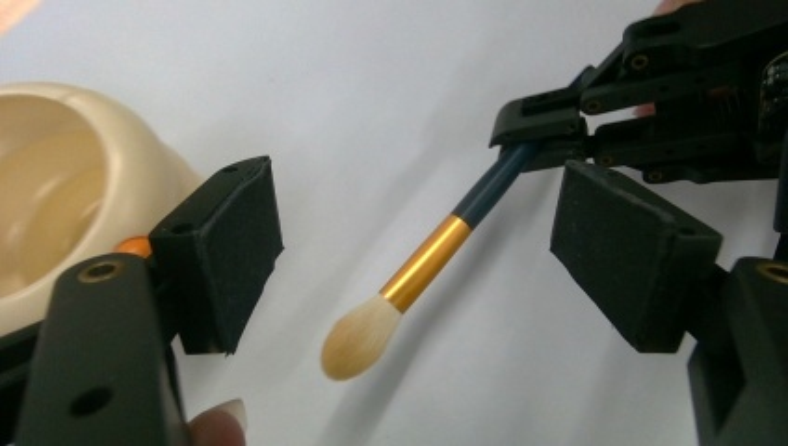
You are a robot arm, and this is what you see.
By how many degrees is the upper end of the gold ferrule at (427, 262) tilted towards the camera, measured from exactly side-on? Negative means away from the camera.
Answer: -18
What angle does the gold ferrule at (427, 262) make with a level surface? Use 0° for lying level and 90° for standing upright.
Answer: 4°
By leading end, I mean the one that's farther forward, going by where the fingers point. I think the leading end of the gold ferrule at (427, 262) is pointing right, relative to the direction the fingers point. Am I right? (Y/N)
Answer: Y
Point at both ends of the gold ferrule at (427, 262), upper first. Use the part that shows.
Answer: (462, 221) and (392, 303)
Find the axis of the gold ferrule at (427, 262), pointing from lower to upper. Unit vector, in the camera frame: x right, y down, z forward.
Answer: x=0.65, y=-0.69, z=0.32
